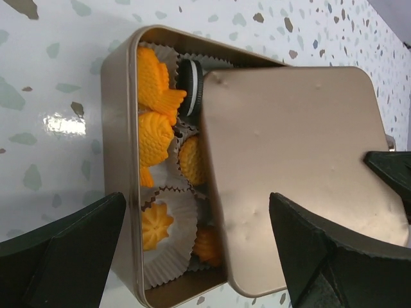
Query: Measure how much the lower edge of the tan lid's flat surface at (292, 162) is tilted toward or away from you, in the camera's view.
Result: toward by 8 degrees
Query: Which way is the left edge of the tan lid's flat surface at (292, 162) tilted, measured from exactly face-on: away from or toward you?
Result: toward
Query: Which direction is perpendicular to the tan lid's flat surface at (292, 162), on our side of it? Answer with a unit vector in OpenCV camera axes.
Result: [0.27, -0.15, -0.95]
